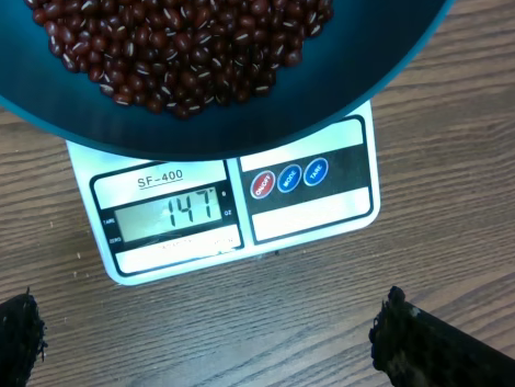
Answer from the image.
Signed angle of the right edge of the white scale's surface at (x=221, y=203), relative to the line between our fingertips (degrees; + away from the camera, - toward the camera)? 6
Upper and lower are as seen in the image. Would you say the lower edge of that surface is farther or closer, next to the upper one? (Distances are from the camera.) farther
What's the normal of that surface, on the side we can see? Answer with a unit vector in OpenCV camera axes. (0.21, 0.23, -0.95)
